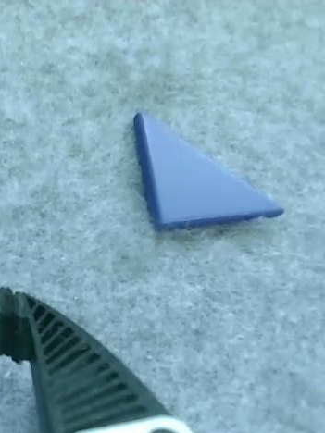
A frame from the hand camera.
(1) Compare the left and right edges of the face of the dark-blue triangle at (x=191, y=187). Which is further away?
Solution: right
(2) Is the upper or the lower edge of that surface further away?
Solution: upper
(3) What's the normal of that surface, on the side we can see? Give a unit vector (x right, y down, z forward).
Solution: [0.29, -0.30, -0.91]
